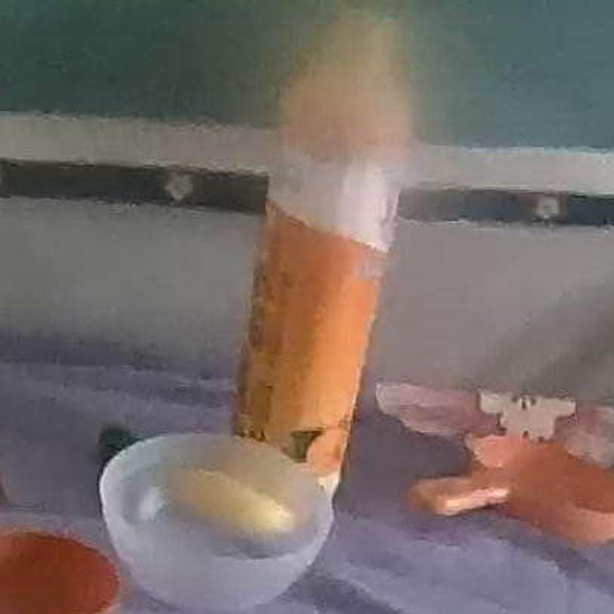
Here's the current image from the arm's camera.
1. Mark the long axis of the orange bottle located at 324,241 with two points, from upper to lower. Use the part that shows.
360,10 and 284,476
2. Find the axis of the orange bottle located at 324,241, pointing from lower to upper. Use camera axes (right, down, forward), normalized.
(0.17, -0.97, -0.19)
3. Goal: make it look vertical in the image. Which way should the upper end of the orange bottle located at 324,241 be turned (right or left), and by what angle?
Turn it left by 9°
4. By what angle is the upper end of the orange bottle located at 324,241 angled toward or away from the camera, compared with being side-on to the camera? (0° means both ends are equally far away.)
Toward the camera by 8°
